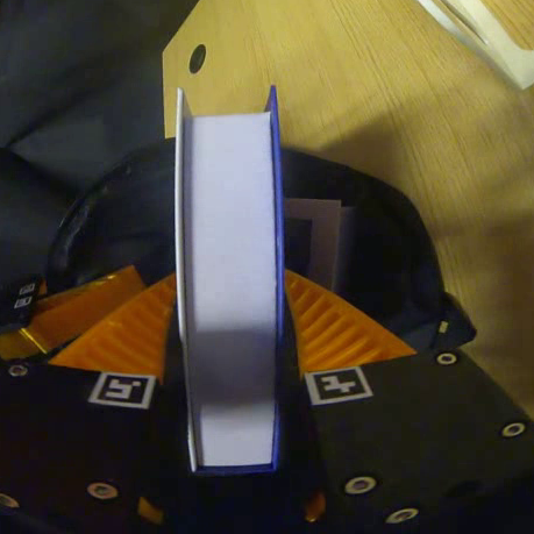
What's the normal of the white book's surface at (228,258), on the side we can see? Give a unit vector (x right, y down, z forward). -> (0.09, 0.14, -0.99)
